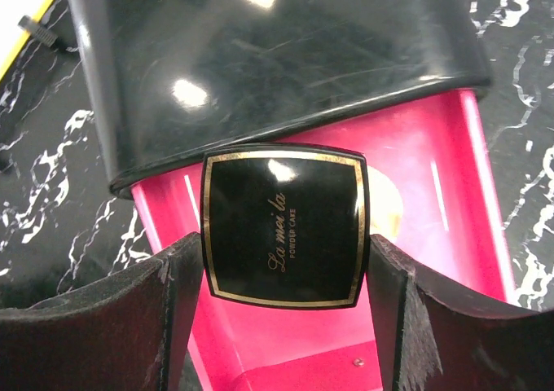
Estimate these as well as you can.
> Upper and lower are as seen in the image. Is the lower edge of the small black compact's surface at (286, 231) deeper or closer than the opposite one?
deeper
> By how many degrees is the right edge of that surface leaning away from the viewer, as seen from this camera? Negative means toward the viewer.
-6
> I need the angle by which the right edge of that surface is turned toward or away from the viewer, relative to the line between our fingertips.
toward by 4 degrees
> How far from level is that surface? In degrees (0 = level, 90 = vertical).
13 degrees
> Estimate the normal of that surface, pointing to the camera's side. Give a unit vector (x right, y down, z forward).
(-0.12, 0.12, -0.98)
